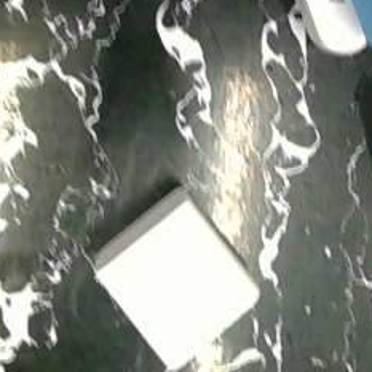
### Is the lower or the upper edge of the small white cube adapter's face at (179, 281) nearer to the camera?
Upper.

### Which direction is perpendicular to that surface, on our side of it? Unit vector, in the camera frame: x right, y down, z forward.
x=0.11, y=0.21, z=-0.97

